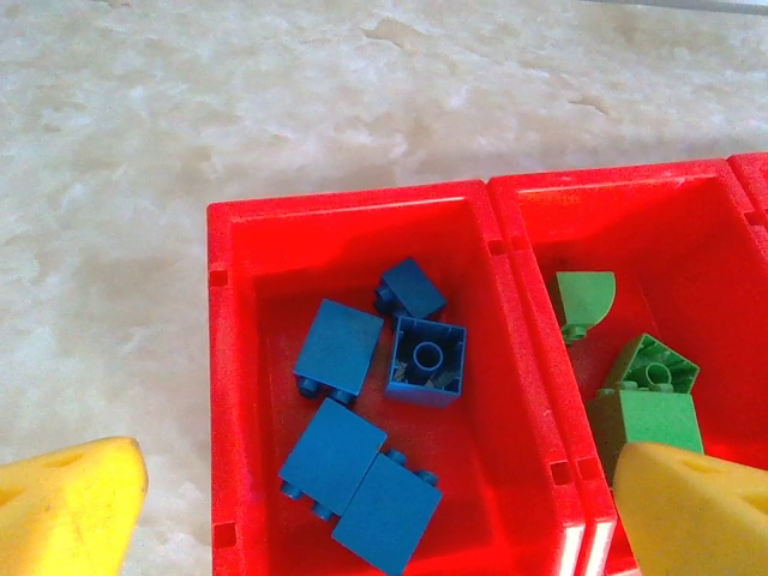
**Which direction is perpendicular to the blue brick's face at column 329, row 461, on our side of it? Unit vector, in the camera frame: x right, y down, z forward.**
(0.08, -0.39, -0.92)

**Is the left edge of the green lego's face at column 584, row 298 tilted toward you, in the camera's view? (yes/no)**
yes

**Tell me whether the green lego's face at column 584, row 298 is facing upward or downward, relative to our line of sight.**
upward

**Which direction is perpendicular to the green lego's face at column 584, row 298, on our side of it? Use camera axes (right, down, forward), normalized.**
(0.08, -0.40, -0.91)

